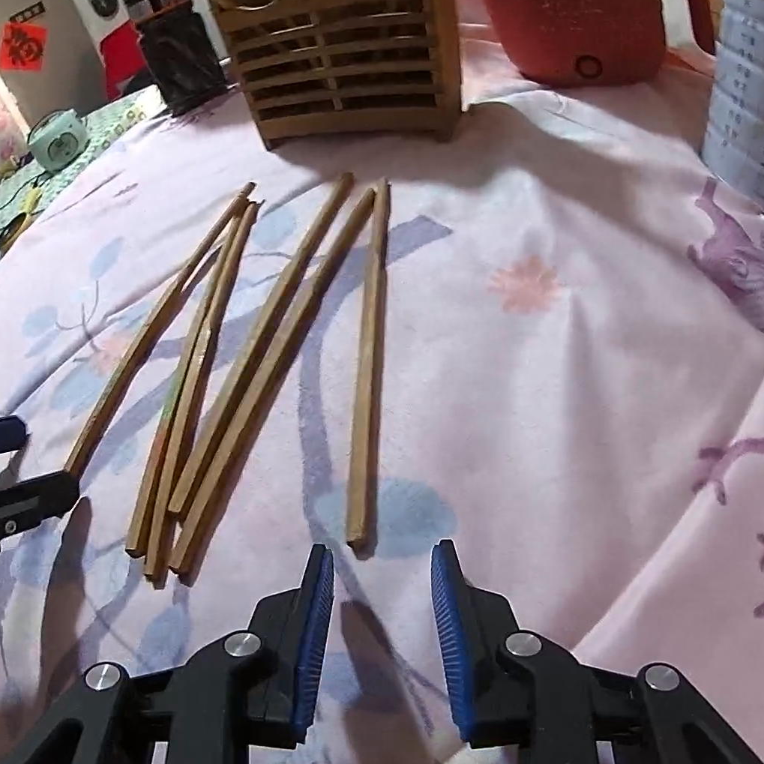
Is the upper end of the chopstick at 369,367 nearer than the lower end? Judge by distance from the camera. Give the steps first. Ends: upper 383,180; lower 357,555
Axis, lower to upper (right, down, forward): (0.04, -0.82, 0.57)
Result: no
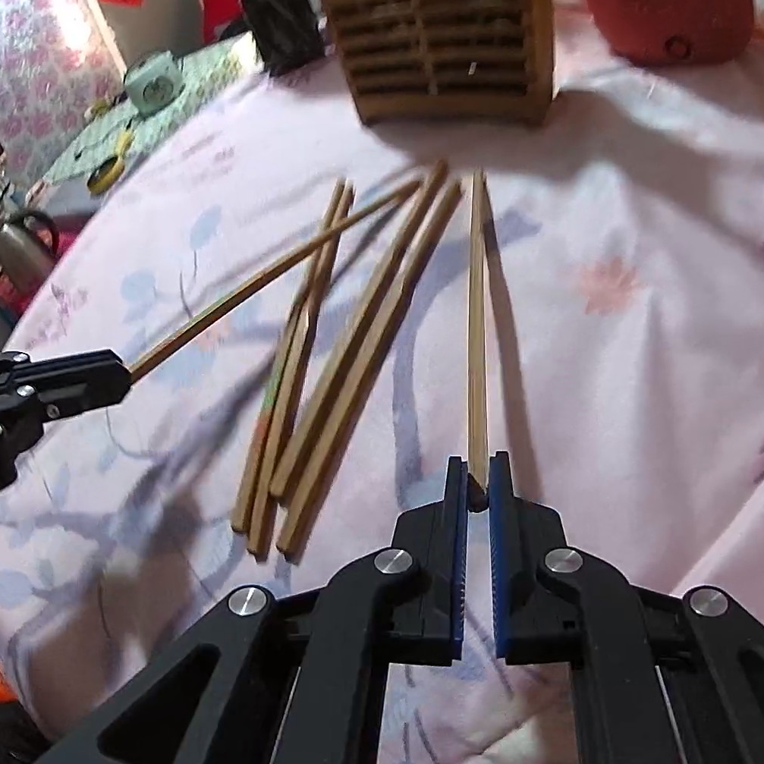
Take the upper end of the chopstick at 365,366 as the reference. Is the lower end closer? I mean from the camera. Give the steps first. Ends: lower 284,553; upper 459,183
Axis, upper to lower (right, down, forward): (-0.38, 0.84, -0.40)
Result: yes
